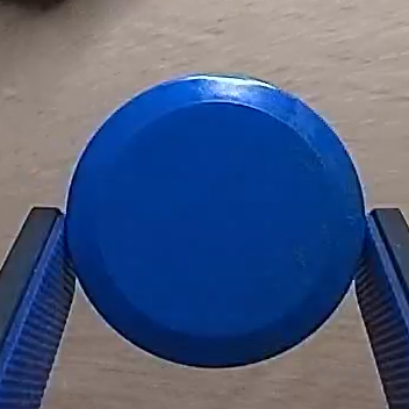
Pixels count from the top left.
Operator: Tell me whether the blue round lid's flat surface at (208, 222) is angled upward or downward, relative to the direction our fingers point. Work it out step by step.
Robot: Normal (right, down, forward): (-0.03, -0.08, -1.00)
Fingers: (0.01, -0.47, 0.88)
Result: Up
